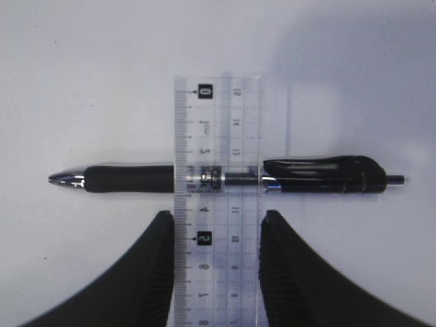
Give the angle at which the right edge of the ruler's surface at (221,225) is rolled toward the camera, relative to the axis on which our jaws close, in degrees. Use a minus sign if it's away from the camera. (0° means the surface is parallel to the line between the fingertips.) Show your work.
Normal (right, down, forward): [0.12, 0.10, -0.99]
Line between the fingertips: [1.00, -0.01, 0.02]
Result: -6

